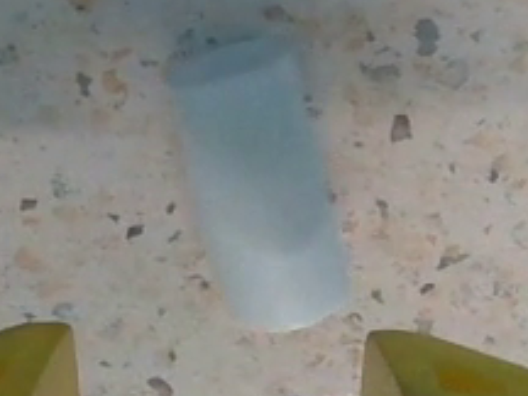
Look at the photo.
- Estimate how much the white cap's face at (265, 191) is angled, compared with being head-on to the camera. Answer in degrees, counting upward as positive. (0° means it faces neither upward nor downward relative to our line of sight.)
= -21
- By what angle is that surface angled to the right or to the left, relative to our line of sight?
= to the right by 4°
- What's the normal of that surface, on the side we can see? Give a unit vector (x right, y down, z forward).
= (0.07, 0.36, -0.93)
